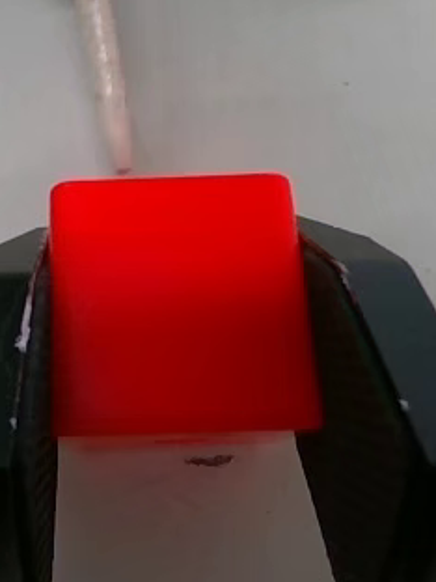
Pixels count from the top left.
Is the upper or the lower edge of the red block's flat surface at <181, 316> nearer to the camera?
Lower.
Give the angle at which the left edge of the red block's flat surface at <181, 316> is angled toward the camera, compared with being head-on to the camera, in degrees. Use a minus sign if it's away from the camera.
4
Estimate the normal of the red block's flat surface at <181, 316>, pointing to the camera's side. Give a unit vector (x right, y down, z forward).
[0.11, -0.25, -0.96]
